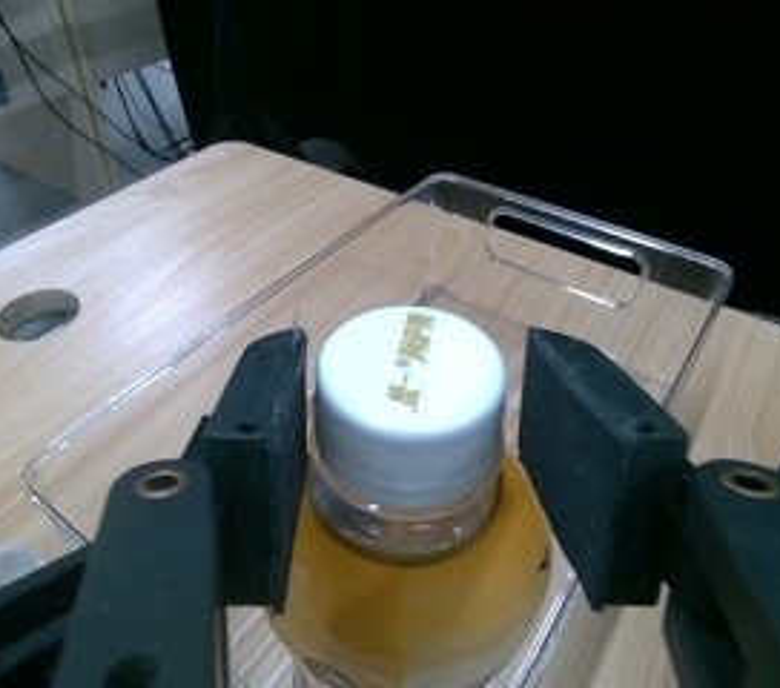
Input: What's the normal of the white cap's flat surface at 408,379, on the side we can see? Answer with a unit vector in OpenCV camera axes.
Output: x=0.04, y=-0.71, z=-0.70
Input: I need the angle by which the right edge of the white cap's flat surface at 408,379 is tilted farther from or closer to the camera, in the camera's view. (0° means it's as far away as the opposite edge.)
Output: farther from the camera by 5°
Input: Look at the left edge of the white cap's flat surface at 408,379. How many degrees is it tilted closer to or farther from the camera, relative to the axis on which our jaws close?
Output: 0°
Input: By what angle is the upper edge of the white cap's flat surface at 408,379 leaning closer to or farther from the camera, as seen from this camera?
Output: farther from the camera by 42°
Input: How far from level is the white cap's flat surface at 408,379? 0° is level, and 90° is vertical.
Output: 3°
